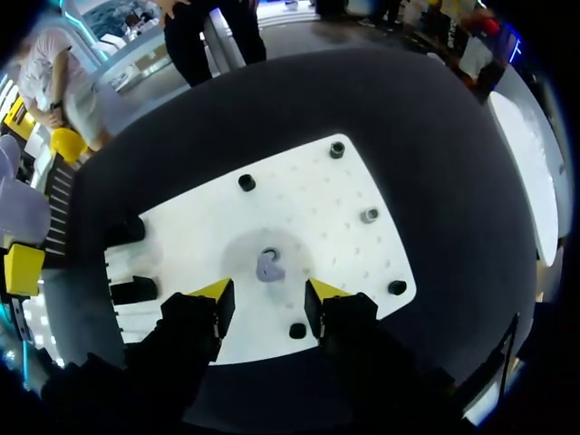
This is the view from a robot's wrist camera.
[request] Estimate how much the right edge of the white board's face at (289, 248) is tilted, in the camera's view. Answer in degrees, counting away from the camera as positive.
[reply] -4
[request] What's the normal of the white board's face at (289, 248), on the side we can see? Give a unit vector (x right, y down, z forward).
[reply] (-0.07, -0.25, -0.97)
